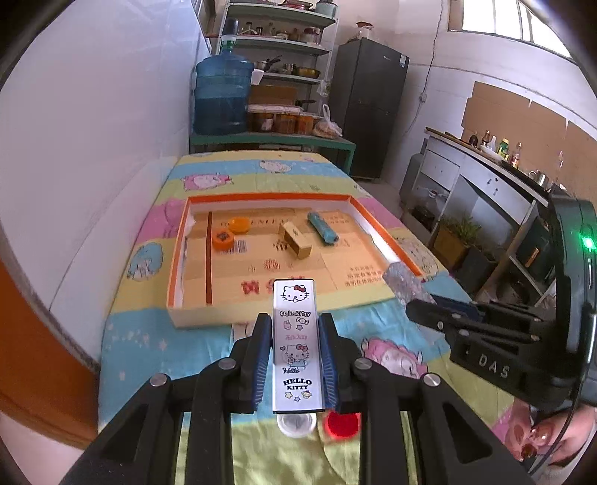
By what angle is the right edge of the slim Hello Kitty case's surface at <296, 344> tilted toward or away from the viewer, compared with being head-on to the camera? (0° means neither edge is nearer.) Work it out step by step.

Normal (right, down, forward): (0.12, -0.65, -0.75)
Result: 7 degrees away

